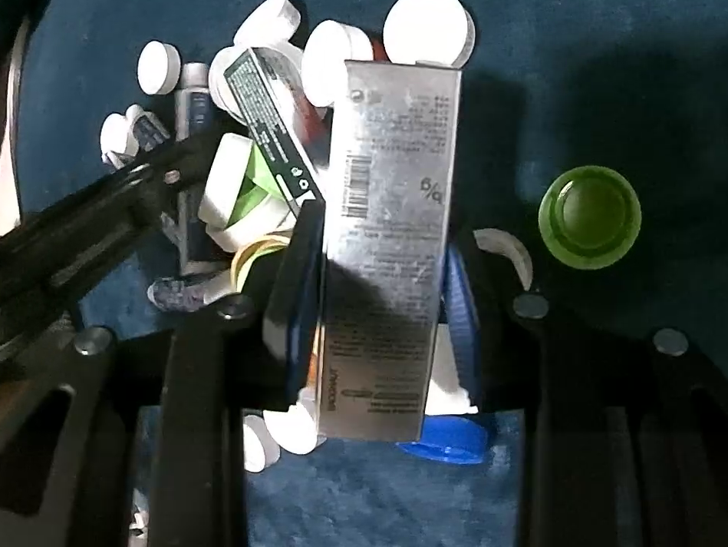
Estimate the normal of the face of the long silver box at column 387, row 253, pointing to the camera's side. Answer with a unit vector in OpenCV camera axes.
[-0.08, 0.28, -0.96]

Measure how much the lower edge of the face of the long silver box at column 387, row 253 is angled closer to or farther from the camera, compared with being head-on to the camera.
14° farther

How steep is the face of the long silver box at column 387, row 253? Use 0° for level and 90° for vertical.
27°

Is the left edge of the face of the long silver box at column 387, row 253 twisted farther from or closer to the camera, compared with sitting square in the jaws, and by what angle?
3° farther

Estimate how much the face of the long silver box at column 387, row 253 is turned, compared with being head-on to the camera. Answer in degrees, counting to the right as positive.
-2

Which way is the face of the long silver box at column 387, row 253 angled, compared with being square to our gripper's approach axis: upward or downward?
up

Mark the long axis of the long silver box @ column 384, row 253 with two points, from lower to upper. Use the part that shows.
column 367, row 442 and column 398, row 62

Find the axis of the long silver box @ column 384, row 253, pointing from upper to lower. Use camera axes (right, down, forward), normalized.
[-0.07, 0.96, 0.29]

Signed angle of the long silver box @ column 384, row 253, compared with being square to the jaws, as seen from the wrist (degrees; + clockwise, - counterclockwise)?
4

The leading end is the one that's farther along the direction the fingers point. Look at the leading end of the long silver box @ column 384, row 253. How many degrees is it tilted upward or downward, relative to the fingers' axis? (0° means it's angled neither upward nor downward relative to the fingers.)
73° up

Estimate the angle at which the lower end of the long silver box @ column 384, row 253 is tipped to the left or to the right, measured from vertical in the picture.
5° left

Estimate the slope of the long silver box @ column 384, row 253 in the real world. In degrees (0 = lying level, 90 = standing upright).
2°

